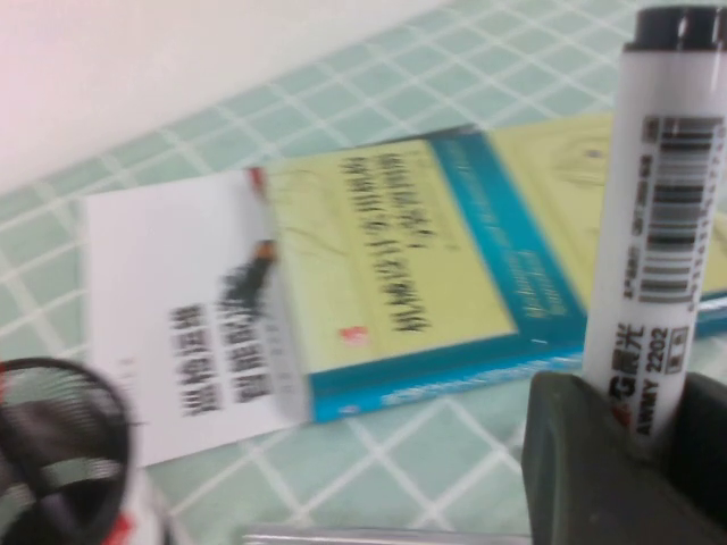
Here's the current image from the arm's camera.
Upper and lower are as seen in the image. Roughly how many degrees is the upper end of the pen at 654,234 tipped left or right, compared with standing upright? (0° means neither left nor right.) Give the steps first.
Ends: upper 683,6; lower 627,447
Axis, lower to upper (right, down, forward): [0.00, -0.96, -0.28]
Up: [-0.01, -0.66, -0.75]
Result: Left by 18 deg.
